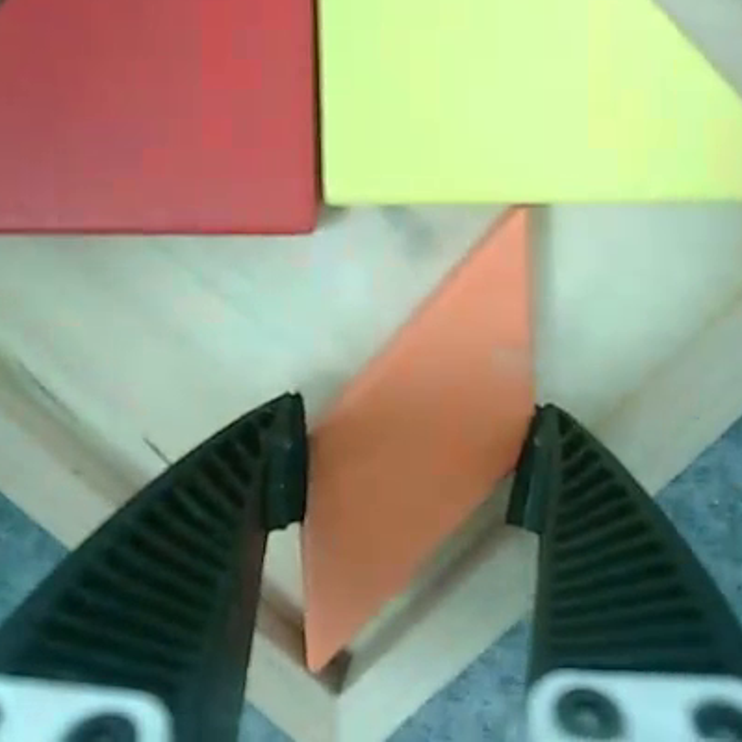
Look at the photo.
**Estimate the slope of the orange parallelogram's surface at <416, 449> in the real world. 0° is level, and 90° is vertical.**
3°.

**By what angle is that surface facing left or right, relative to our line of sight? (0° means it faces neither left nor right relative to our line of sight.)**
Right by 3°.

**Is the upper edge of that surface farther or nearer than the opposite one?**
Nearer.

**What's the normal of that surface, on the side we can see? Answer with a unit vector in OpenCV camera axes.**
[0.00, 0.25, -0.97]

